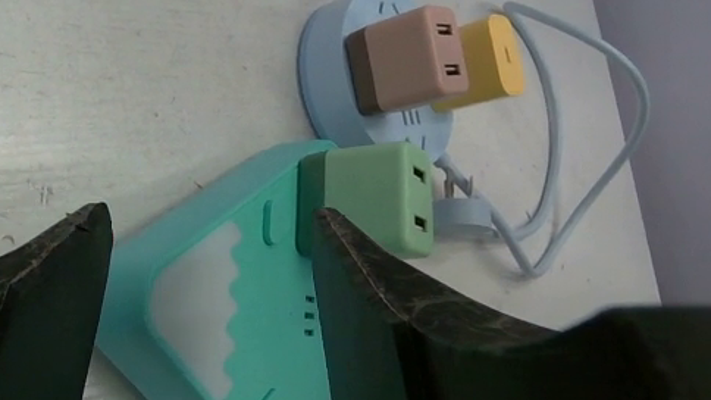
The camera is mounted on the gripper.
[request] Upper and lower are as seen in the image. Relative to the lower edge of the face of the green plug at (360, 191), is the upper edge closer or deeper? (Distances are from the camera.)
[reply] deeper
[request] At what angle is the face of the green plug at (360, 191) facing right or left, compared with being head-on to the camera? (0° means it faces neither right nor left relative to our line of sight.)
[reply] left by 21°
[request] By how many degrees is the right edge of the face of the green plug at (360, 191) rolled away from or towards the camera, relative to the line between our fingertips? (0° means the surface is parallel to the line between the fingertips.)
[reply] towards the camera by 32°
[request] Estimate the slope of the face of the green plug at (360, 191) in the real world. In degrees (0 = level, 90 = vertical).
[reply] 72°
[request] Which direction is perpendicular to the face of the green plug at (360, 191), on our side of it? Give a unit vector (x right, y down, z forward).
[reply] [-0.36, -0.16, -0.92]
